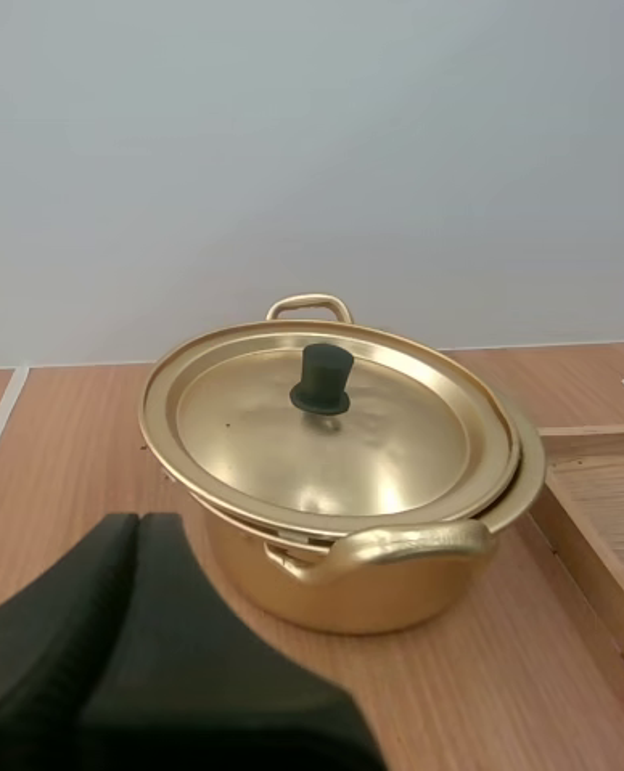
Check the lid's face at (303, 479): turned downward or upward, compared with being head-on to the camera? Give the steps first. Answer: Normal (right, down, forward): [0.05, -0.86, -0.50]
Result: upward
